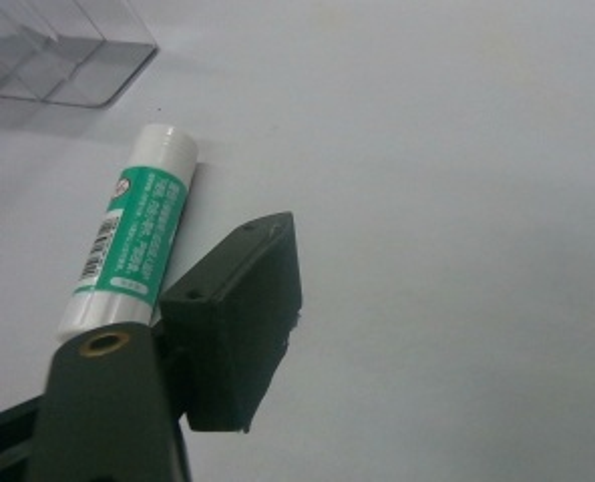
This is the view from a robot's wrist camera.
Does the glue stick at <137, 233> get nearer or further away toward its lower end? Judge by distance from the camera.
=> Nearer.
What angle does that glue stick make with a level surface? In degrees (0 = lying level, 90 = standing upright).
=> 1 degree.
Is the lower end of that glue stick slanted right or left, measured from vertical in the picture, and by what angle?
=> 19 degrees left.
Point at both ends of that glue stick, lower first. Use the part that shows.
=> <98, 345> and <174, 128>
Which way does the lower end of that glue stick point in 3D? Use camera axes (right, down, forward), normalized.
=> (-0.10, 0.85, -0.52)
